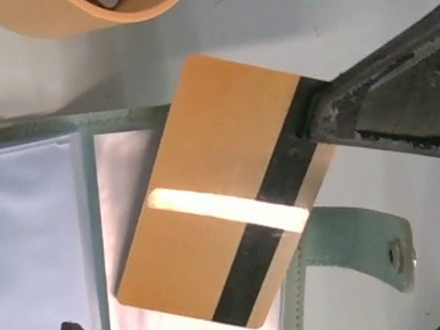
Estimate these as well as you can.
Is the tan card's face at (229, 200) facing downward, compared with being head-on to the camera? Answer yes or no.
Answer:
Yes.
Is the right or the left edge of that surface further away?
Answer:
Right.
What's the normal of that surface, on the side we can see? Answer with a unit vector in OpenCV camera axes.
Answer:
x=0.27, y=0.21, z=-0.94
